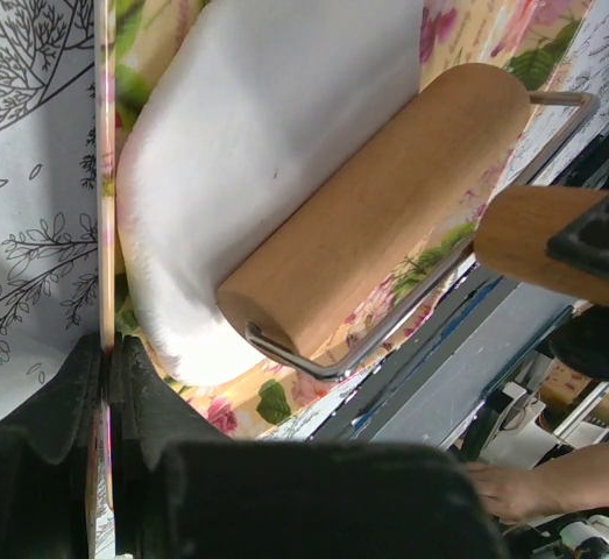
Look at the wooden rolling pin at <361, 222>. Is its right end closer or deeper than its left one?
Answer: Deeper.
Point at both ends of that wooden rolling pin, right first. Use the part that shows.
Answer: <511, 75> and <244, 336>
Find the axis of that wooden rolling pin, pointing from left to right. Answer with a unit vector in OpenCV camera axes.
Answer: (0.66, -0.68, 0.33)
